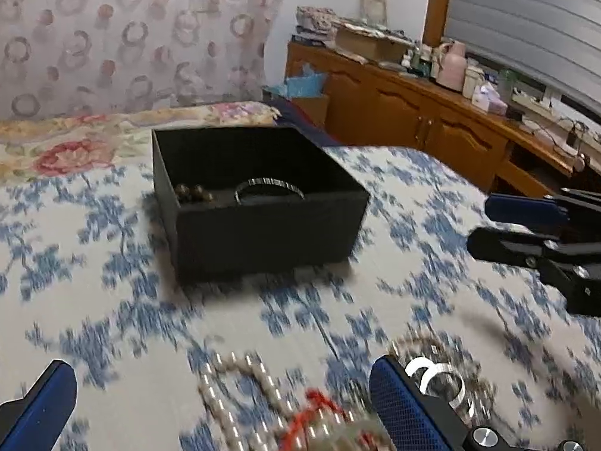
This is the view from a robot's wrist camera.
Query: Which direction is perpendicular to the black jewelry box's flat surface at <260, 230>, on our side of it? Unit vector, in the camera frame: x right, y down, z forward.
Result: x=0.41, y=0.58, z=-0.70
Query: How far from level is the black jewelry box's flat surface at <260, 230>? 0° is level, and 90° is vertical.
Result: 89°
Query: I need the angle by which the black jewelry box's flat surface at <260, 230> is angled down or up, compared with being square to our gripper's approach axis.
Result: 26° down
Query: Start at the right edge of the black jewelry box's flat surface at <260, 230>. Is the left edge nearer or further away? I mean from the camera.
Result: nearer
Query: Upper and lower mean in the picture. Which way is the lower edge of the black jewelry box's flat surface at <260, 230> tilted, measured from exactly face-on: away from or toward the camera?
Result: away from the camera
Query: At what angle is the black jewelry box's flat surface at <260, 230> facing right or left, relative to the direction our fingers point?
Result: 17° right
